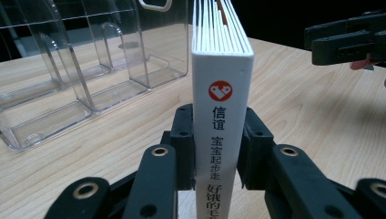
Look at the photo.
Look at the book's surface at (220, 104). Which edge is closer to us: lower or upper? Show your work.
Normal (right, down, forward): (-0.05, 0.56, -0.83)
Result: the upper edge

